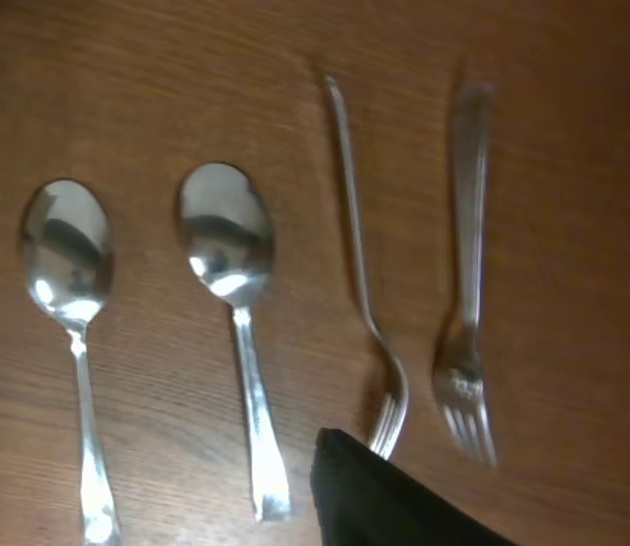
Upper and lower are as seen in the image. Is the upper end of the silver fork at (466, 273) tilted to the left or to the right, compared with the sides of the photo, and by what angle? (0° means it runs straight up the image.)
3 deg to the right
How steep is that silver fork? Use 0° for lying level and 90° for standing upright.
0 deg
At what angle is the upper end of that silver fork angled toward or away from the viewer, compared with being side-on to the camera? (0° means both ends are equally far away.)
8 deg toward the viewer
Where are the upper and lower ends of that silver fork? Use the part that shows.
(475, 84) and (455, 458)
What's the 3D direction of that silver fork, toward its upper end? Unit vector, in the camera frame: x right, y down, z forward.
x=0.01, y=-0.99, z=-0.13
